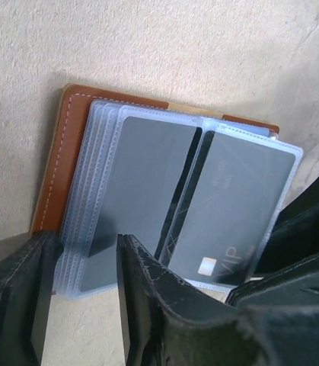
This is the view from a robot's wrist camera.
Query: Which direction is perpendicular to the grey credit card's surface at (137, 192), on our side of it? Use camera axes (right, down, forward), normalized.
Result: (0.65, 0.37, -0.67)
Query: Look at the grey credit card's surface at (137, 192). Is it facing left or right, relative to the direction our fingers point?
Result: right
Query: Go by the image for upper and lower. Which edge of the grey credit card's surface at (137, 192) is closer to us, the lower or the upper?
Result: upper
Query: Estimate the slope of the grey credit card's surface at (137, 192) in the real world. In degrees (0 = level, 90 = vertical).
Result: 1°
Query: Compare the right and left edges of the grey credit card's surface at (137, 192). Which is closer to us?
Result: left
